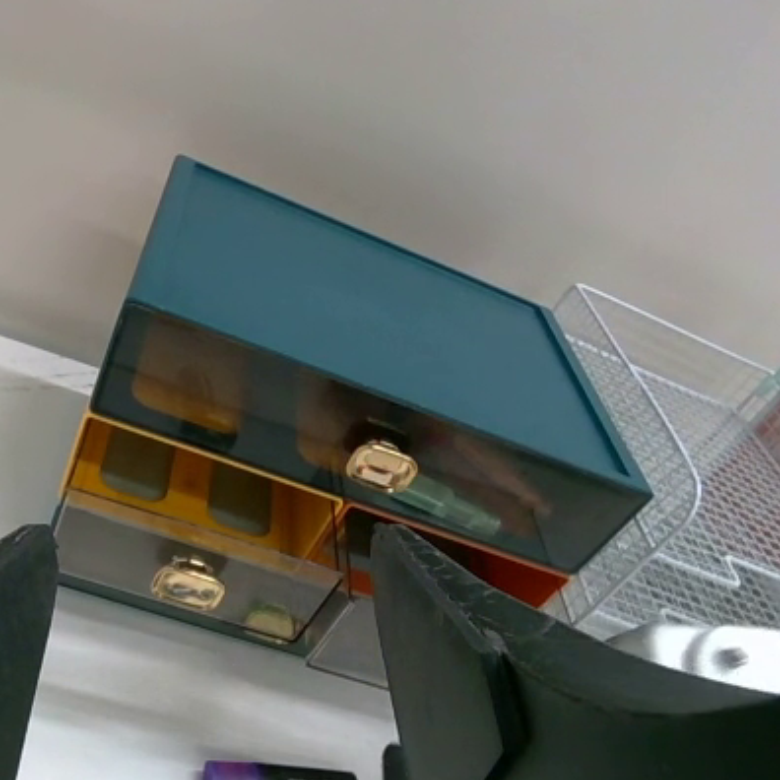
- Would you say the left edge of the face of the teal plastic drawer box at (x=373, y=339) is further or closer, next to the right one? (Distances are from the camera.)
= closer
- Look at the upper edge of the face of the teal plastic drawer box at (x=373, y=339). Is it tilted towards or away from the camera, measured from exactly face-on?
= away
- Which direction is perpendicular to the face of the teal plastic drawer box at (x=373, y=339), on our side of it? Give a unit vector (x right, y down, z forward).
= [0.47, -0.76, -0.45]
